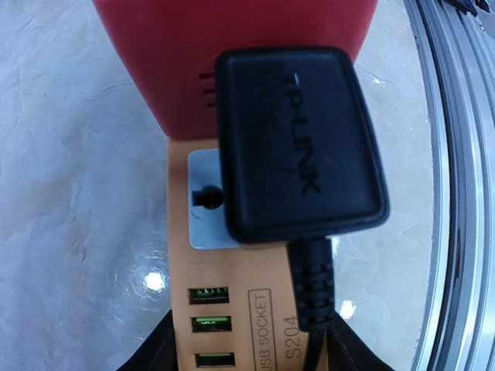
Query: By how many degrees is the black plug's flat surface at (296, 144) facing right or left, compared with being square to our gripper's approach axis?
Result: 0°
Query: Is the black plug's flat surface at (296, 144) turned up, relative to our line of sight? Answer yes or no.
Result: yes
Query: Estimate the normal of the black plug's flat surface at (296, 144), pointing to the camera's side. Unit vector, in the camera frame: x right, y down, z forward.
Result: [-0.01, -0.15, -0.99]
